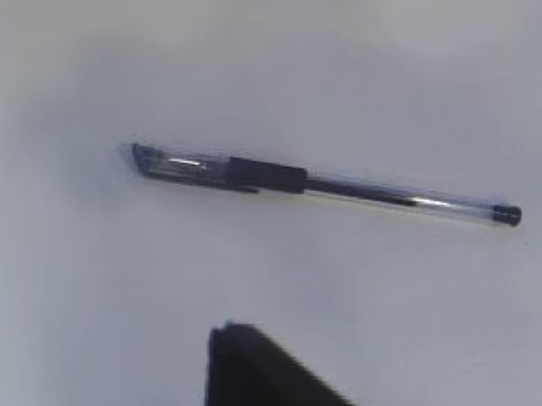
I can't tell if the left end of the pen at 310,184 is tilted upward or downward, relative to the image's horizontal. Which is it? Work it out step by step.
Ends: left 130,158; right 522,215
Result: up
